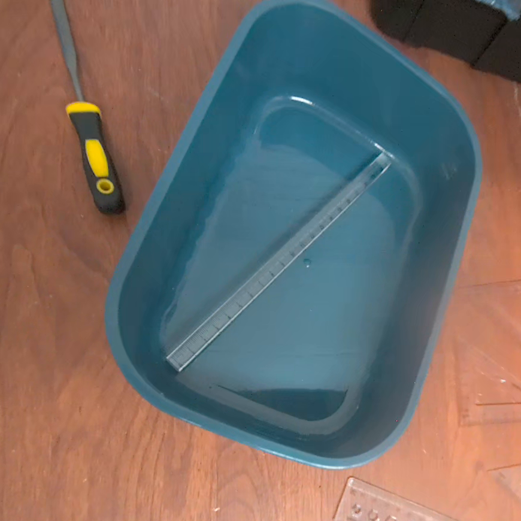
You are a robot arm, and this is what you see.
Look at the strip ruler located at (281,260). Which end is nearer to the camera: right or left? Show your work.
Ends: left (171,366); right (389,156)
Axis, right to left (right, down, forward): [-0.71, 0.64, -0.30]
Result: The left end
